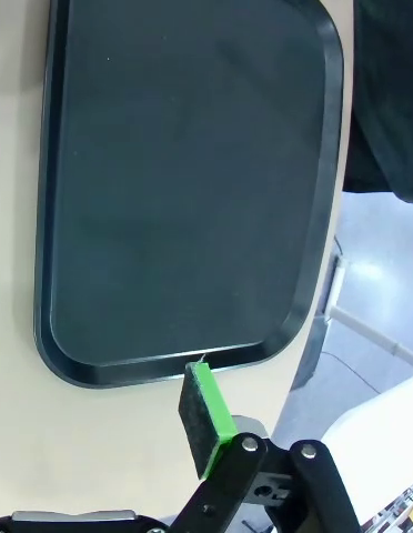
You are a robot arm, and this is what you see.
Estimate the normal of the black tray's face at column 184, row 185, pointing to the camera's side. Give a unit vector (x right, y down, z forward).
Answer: (0.55, 0.31, -0.78)
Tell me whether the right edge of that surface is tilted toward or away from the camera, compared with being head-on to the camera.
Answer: away
